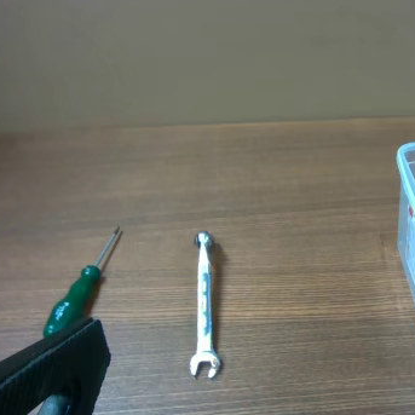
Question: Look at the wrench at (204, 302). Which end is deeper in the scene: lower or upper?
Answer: the upper end

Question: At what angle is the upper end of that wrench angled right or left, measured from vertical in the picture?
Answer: 0 degrees

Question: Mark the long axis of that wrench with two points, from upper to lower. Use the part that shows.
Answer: (205, 231) and (204, 378)

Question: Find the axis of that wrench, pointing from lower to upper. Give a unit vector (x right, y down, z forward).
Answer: [0.00, -0.70, 0.71]

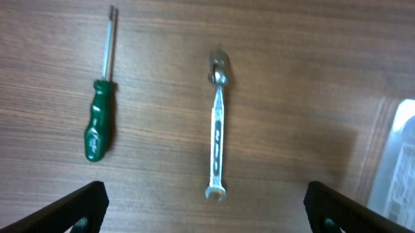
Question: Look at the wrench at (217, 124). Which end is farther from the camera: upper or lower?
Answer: the lower end

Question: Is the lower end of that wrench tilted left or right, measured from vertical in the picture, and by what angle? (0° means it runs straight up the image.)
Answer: 2 degrees left

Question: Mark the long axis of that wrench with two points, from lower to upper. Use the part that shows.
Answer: (214, 201) and (220, 49)

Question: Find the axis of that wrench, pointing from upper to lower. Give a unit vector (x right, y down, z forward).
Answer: [-0.02, 0.96, 0.27]

